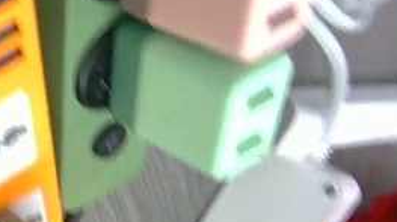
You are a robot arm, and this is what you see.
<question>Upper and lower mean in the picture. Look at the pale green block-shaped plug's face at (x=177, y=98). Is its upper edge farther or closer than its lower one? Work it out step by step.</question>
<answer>Normal (right, down, forward): [-0.58, 0.43, -0.69]
Result: closer</answer>
